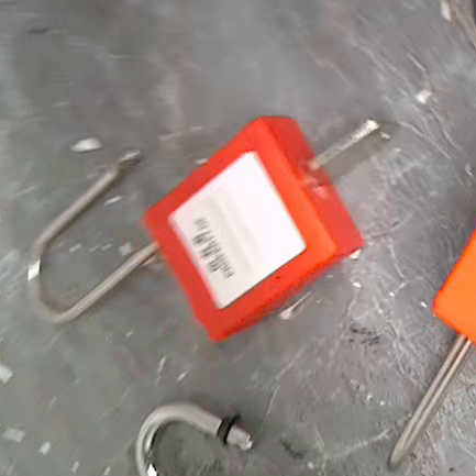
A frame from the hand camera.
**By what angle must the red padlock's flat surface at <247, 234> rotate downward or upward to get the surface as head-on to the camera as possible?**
turn it up by 8 degrees

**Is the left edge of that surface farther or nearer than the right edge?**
farther

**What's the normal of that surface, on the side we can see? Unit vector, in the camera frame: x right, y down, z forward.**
(-0.50, 0.12, -0.86)

